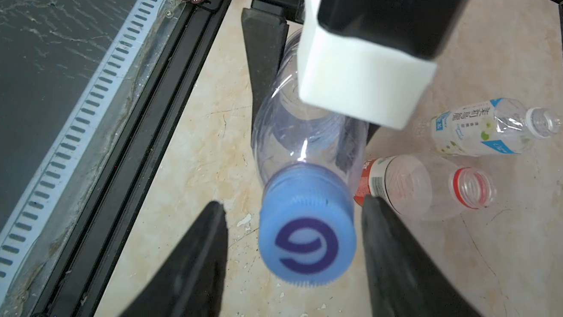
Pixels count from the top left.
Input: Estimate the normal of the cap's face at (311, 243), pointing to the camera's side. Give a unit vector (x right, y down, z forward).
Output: x=-0.07, y=0.53, z=-0.85
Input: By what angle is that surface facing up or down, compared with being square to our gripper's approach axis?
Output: up by 14°
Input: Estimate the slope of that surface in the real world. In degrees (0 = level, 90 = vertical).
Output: 36°
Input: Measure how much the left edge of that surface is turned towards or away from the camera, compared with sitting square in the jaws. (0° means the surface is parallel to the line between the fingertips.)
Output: away by 1°
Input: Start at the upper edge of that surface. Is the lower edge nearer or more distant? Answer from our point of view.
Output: more distant
